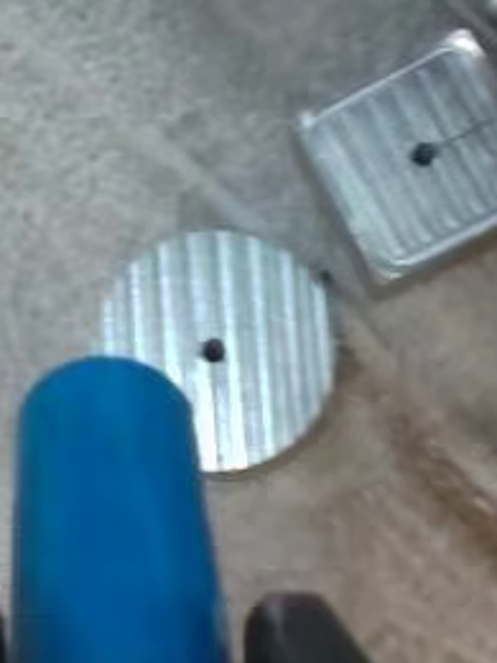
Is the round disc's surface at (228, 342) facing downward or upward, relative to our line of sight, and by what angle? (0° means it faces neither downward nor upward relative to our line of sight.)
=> Up by 8 degrees.
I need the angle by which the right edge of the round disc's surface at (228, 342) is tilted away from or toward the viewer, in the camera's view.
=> Toward by 3 degrees.
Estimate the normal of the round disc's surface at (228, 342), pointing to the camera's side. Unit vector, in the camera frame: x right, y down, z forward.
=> [-0.05, -0.15, -0.99]
